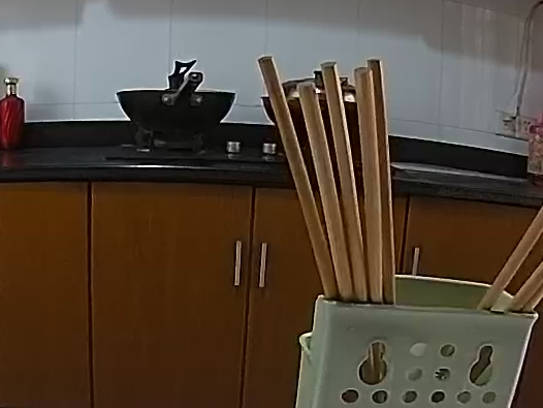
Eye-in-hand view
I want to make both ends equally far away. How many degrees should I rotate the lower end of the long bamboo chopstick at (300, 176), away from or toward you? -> Turn it toward me by 20°.
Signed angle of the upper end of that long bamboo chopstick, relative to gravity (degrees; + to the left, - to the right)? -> 20
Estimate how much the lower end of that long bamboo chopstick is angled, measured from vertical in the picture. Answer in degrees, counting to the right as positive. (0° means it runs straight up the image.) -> 16
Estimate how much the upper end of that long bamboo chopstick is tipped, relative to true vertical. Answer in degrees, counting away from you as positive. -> -16
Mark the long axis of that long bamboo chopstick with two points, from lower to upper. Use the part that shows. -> (333, 298) and (264, 56)
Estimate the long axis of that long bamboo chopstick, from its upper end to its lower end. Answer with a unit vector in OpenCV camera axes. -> [0.27, 0.89, 0.36]
